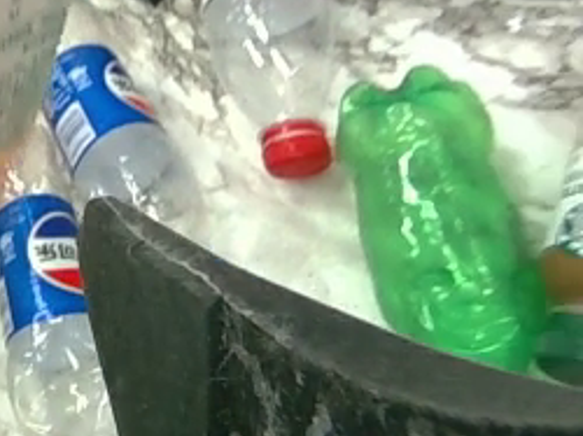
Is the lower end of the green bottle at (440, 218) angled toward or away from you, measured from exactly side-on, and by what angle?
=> toward by 17°
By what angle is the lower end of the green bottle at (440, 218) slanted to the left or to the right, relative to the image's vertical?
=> right by 17°
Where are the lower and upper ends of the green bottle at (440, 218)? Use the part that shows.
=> (486, 375) and (397, 73)
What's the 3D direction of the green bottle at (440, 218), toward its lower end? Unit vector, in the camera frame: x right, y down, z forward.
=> [0.16, 0.94, -0.30]
